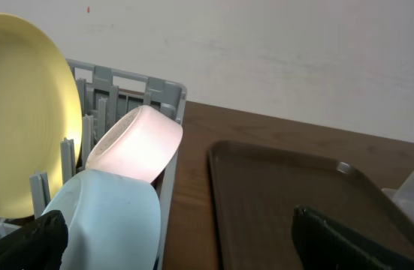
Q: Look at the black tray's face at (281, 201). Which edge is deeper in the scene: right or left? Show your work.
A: Normal (right, down, forward): [0.25, -0.83, -0.50]
Result: right
